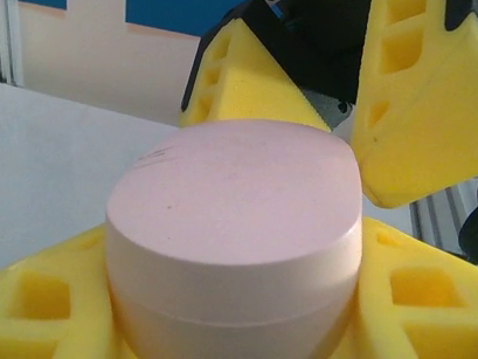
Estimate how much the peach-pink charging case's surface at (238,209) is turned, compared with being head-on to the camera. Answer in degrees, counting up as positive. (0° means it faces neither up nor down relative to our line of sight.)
57

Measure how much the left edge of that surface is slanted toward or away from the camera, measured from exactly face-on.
toward by 2 degrees

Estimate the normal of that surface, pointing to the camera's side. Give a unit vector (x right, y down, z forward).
x=0.02, y=-0.87, z=-0.49

